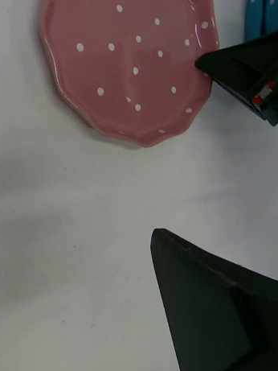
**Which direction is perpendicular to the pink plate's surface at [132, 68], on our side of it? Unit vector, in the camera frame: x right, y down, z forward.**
(0.58, 0.07, -0.81)

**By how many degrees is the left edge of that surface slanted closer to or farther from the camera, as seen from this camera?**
35° closer to the camera

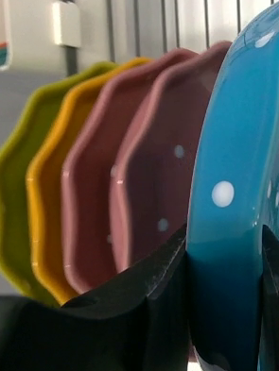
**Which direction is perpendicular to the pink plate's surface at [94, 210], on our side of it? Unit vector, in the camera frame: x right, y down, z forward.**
(0.38, 0.02, -0.92)

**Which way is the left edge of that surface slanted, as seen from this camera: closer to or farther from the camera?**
closer to the camera

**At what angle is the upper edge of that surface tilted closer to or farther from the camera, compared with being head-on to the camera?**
4° closer to the camera

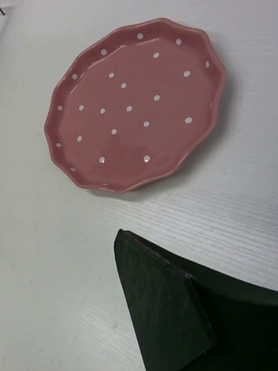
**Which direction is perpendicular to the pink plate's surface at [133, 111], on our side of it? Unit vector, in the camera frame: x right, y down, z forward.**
(-0.35, -0.25, -0.90)

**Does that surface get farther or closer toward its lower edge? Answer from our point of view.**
closer

